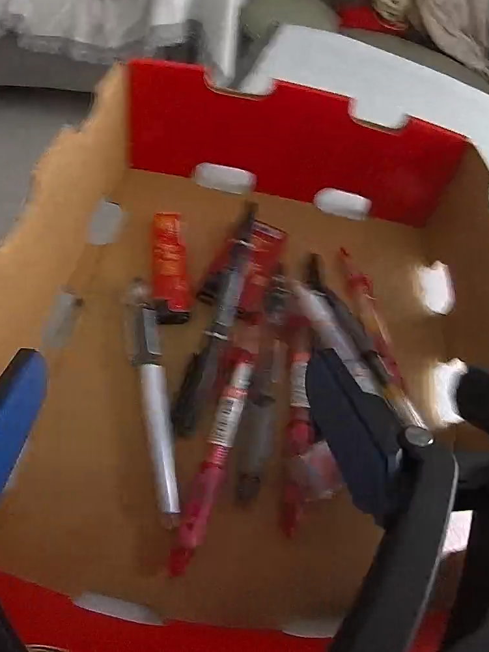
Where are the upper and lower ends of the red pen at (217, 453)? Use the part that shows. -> (253, 326) and (174, 576)
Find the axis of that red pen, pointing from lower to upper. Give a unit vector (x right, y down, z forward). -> [0.22, -0.83, 0.51]
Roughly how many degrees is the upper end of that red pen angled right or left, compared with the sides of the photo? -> 18° right
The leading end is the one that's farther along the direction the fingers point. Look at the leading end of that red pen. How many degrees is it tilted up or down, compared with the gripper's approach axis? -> 35° up
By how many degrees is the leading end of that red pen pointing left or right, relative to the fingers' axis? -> 23° right
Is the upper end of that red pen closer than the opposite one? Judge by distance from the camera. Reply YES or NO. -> NO
